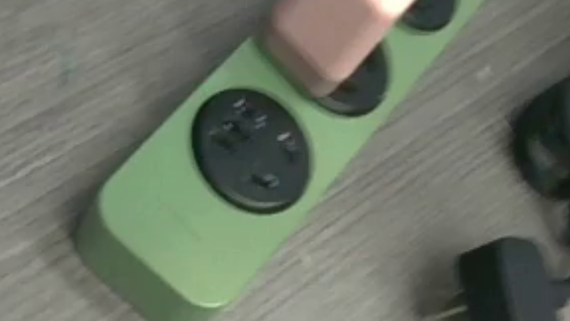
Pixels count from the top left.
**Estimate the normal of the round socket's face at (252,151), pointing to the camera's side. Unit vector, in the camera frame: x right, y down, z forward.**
(0.40, -0.37, -0.84)

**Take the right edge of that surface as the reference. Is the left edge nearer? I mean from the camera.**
yes

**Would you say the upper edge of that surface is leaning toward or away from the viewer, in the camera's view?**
away

